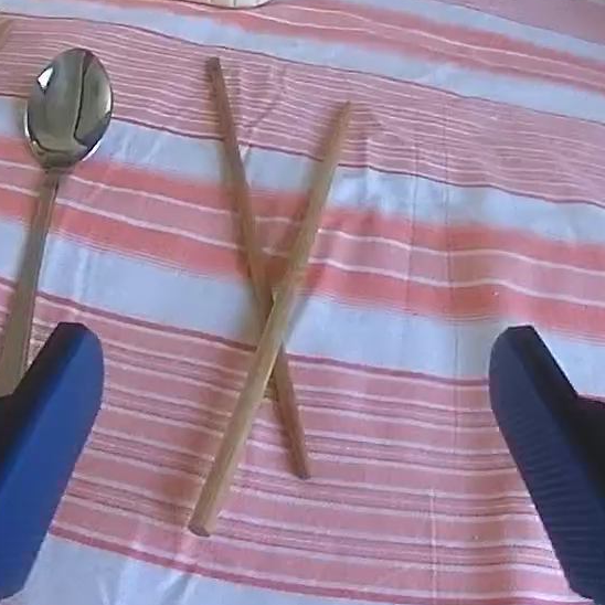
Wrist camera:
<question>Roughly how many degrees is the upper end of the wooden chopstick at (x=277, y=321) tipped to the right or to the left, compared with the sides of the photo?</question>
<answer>To the right by 19 deg.</answer>
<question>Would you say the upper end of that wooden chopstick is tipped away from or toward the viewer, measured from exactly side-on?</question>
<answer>Away from the viewer.</answer>
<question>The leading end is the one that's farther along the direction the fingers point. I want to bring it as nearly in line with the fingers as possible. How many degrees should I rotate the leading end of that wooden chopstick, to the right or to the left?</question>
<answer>Turn it to the left by 14 deg.</answer>
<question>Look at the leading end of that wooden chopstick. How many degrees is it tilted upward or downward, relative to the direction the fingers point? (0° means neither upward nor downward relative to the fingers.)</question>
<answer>Upward by 19 deg.</answer>
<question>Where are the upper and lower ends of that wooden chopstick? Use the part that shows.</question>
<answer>(x=349, y=104) and (x=201, y=535)</answer>
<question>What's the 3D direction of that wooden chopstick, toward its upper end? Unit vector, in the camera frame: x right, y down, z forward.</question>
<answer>[0.22, -0.71, 0.67]</answer>
